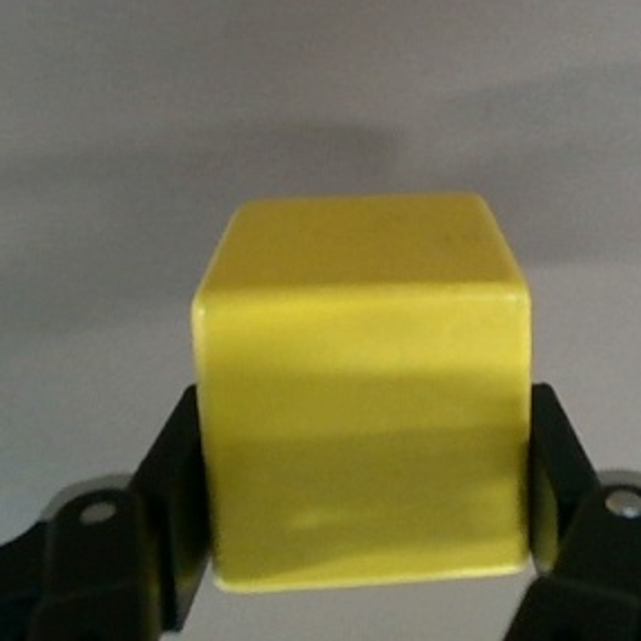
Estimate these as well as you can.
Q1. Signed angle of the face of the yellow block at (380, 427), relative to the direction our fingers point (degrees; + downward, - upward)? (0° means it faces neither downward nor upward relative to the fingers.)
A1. 3

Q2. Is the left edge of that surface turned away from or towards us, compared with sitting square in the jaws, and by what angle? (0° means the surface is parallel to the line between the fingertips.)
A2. 0°

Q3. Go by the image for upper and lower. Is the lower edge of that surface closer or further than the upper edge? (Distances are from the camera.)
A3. Further

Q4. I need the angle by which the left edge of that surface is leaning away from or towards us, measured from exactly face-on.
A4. Away from us by 3°

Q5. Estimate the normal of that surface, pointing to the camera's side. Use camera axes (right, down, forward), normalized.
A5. [-0.11, 0.39, -0.91]

